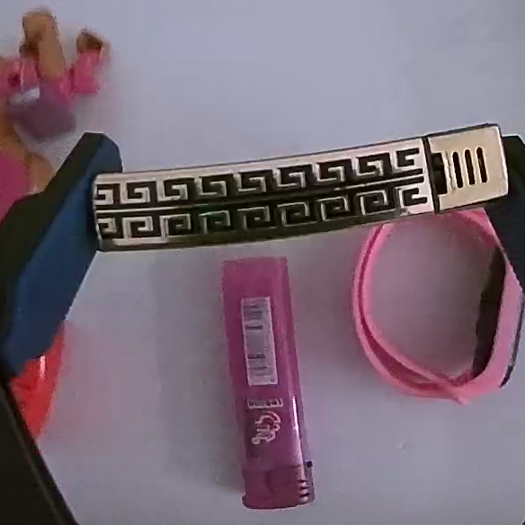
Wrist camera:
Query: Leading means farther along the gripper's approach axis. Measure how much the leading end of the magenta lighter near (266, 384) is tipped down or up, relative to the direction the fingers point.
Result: up by 44 deg
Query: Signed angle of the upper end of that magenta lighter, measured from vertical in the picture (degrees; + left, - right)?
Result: 8
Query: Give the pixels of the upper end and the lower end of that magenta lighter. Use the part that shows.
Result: (250, 257) and (285, 509)
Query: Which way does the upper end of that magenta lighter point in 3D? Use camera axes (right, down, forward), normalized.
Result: x=-0.10, y=-0.99, z=0.05
